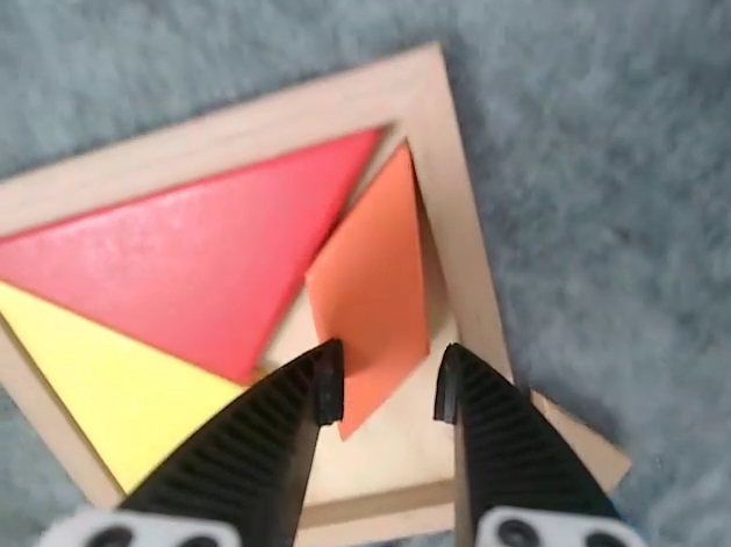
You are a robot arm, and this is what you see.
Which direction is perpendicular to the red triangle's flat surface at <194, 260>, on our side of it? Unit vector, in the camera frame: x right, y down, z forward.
[-0.05, 0.48, -0.87]
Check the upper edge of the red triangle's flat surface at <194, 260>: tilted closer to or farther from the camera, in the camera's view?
Closer to the camera.
